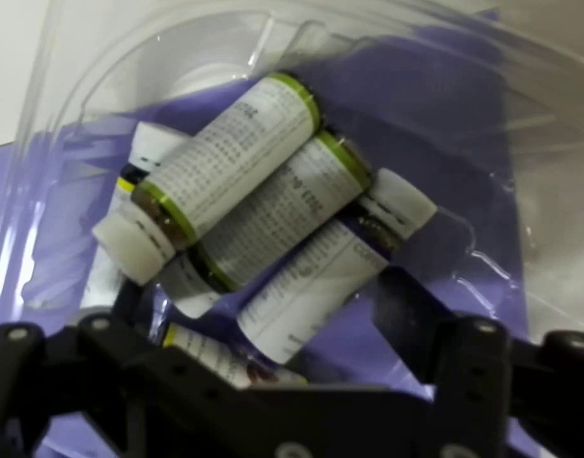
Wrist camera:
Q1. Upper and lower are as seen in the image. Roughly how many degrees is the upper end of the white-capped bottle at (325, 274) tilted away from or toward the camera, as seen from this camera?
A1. toward the camera by 2 deg

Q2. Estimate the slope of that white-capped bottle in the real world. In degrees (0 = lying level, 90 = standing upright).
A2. 5 deg

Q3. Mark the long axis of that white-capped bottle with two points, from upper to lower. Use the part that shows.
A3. (413, 185) and (244, 357)

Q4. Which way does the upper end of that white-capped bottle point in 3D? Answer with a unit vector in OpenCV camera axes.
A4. (0.68, -0.74, -0.01)

